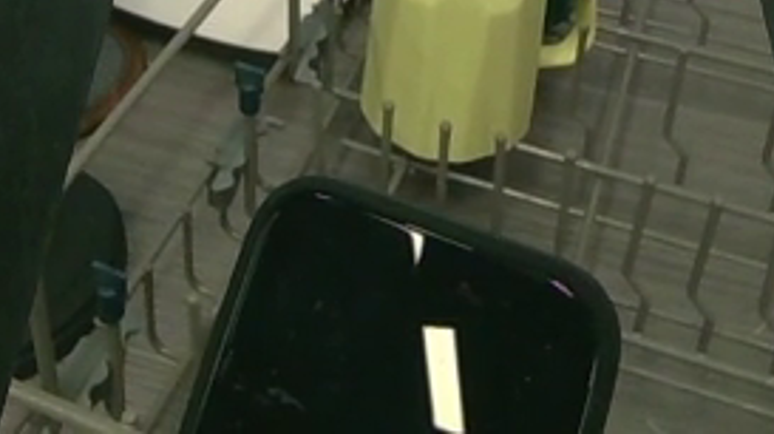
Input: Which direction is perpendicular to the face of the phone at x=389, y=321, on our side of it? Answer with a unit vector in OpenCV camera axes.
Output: (-0.24, 0.02, -0.97)
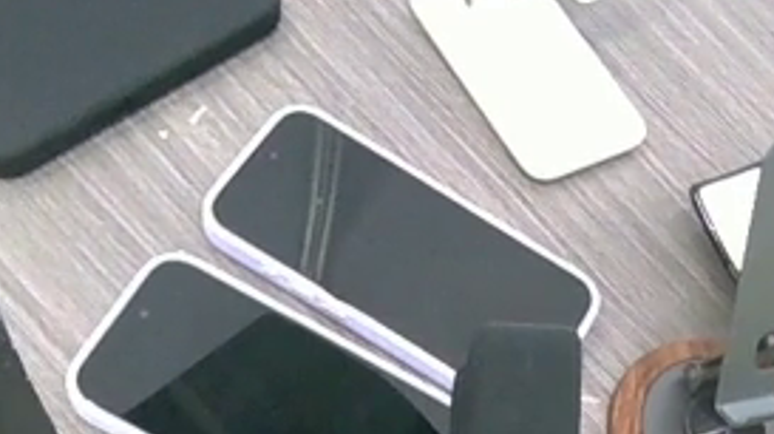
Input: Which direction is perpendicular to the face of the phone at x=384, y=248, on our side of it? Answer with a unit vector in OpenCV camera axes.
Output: (0.16, -0.61, -0.78)
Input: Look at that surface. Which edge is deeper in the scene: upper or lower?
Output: upper
